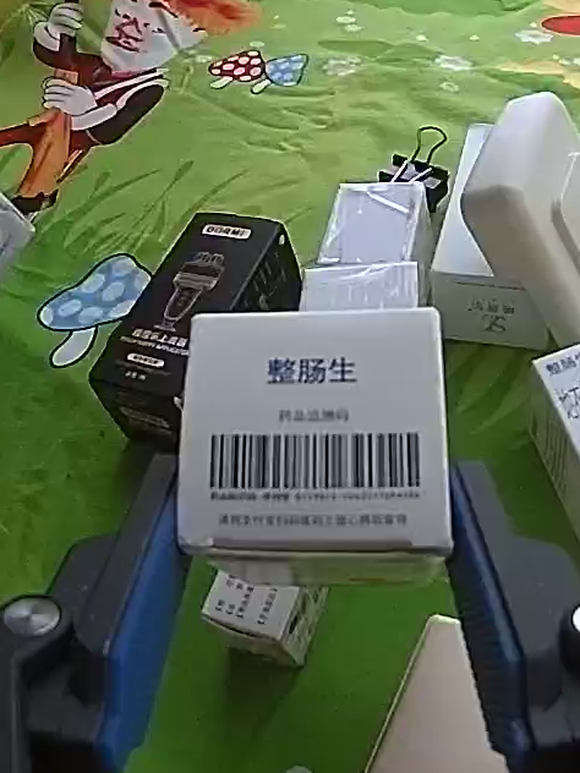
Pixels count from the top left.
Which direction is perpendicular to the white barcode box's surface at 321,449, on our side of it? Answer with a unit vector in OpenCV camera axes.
x=-0.15, y=-0.39, z=-0.91
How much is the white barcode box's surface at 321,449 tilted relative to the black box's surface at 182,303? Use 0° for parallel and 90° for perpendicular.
13°
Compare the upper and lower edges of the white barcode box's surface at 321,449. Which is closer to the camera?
The lower edge
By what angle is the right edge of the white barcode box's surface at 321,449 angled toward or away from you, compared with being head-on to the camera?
7° toward me
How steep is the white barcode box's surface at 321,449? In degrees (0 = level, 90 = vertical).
12°
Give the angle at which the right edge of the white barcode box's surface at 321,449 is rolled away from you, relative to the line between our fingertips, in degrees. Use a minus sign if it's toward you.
-7
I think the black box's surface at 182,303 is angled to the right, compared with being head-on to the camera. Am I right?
No
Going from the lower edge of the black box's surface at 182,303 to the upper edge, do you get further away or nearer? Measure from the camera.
Further away
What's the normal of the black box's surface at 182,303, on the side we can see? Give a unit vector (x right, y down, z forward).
x=-0.23, y=-0.57, z=-0.79
